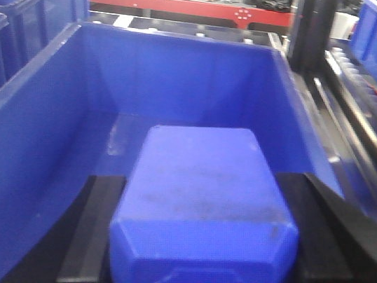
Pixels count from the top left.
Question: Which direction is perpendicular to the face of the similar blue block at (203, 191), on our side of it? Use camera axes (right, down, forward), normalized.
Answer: [0.05, -0.88, -0.47]

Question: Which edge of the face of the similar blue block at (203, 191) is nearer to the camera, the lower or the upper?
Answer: The lower edge

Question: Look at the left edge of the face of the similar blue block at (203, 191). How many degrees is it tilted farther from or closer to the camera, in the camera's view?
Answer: 6° closer to the camera

